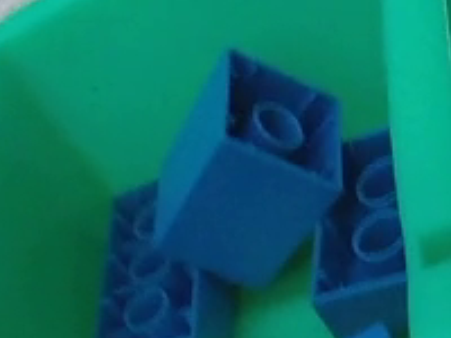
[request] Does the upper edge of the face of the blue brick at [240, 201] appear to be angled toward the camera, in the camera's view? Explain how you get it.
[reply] Normal (right, down, forward): [-0.01, 0.65, -0.76]
Result: yes
